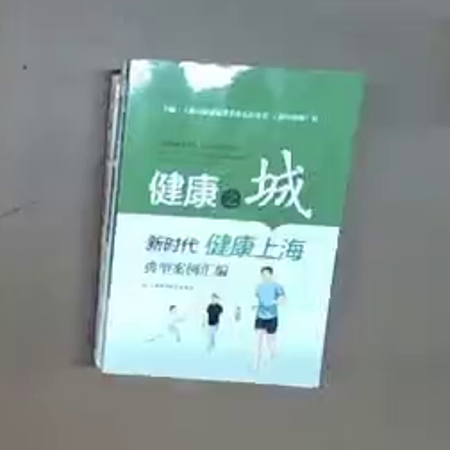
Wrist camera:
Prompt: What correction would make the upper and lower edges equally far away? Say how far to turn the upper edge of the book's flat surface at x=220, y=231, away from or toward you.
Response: Turn it 7 degrees away from me.

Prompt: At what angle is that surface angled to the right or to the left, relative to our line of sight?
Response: 17 degrees right.

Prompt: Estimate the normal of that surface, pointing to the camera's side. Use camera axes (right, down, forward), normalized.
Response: (0.30, 0.11, -0.95)

